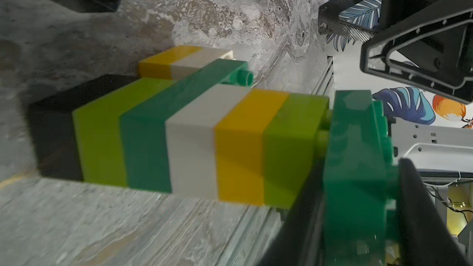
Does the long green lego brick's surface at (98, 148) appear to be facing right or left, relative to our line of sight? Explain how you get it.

Normal (right, down, forward): (-0.44, 0.51, -0.74)
Result: left

